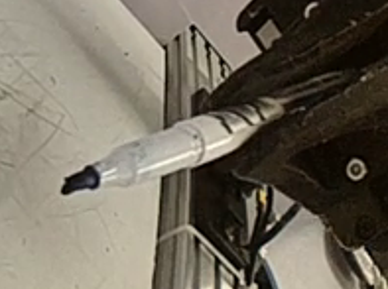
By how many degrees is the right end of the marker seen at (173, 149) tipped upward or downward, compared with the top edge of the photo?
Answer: Upward by 21°.
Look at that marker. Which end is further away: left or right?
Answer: The right end.
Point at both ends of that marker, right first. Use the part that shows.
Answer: (284, 103) and (61, 189)
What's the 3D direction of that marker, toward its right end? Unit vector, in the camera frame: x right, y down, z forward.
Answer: (0.66, -0.24, 0.71)
